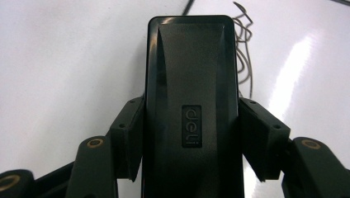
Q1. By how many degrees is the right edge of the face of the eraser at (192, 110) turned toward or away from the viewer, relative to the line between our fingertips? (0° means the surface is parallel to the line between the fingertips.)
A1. 1° toward

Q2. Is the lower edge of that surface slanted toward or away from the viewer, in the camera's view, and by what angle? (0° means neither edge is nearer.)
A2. 6° toward

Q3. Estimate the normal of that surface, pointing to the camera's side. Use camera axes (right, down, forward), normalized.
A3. x=-0.02, y=-0.17, z=-0.99

